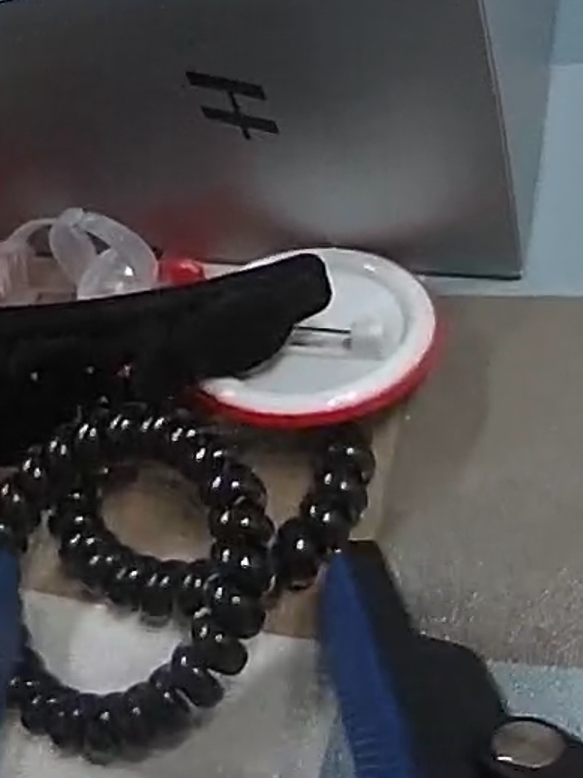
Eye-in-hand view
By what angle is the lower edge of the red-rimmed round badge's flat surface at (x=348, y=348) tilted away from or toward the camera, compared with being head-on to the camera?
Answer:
45 degrees toward the camera
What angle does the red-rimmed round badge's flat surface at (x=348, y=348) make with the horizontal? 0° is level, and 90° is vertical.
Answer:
11 degrees
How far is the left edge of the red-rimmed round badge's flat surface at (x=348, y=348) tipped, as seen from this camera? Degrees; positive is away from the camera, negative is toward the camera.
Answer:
8
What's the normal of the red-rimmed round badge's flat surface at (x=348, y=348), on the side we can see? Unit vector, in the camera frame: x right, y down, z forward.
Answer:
x=-0.13, y=-0.68, z=-0.72
